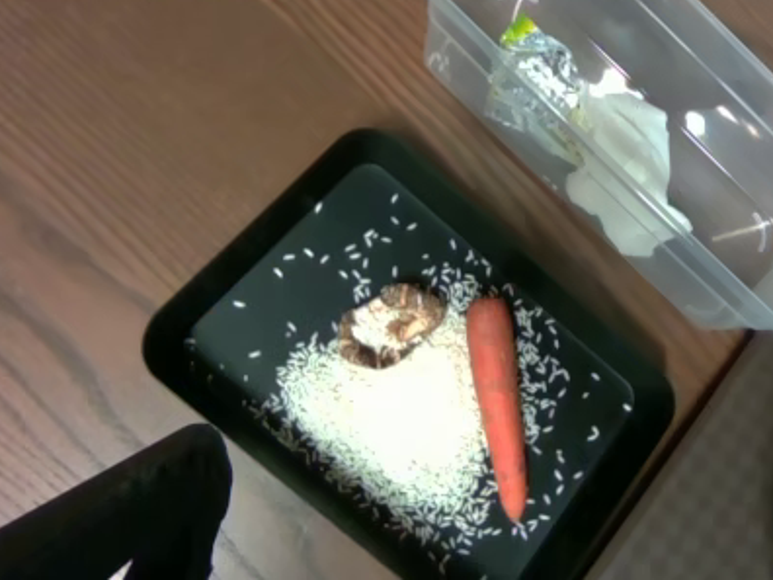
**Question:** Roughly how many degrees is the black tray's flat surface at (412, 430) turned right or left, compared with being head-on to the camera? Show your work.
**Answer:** Normal (right, down, forward): (0.06, -0.13, -0.99)
Result: Right by 6°

